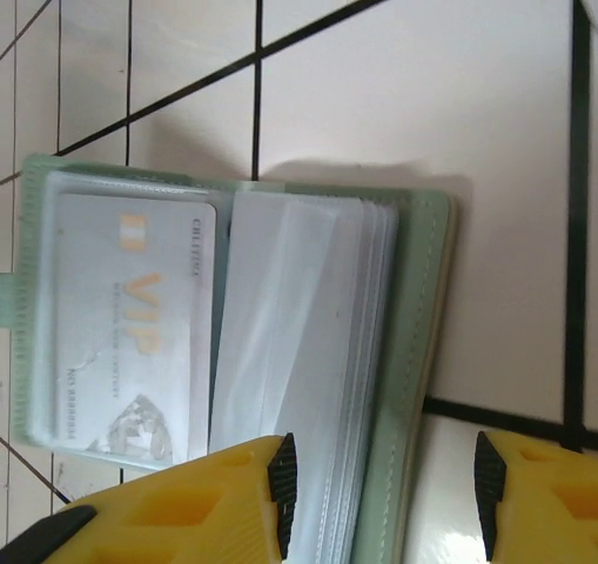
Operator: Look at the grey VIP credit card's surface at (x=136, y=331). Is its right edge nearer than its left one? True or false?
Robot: True
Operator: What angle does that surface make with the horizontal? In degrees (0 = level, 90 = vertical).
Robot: 32 deg
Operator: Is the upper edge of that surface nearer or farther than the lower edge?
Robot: Nearer
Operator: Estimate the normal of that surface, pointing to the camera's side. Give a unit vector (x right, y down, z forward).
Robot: x=-0.31, y=0.11, z=-0.94
